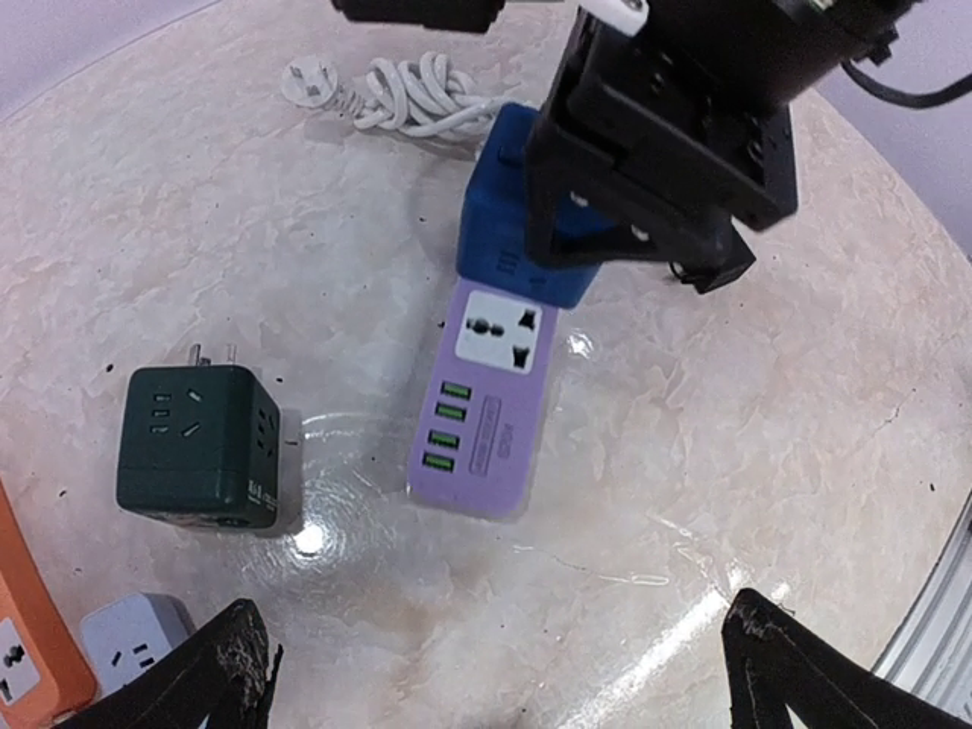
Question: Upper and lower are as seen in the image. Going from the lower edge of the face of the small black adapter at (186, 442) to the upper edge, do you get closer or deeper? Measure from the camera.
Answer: Deeper

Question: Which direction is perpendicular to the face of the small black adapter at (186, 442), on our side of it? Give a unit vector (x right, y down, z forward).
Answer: (0.11, -0.40, -0.91)

